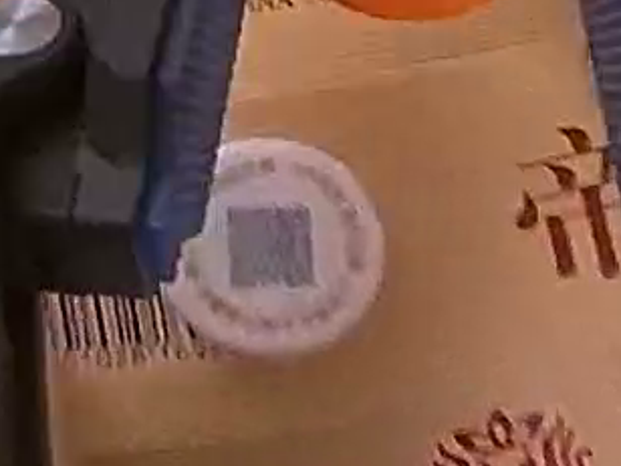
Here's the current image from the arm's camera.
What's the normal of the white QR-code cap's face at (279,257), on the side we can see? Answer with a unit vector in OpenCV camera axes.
x=0.08, y=0.02, z=-1.00
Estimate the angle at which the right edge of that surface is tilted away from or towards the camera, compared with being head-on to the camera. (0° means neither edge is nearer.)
Away from the camera by 3 deg
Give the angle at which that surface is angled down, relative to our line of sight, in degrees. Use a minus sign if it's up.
2
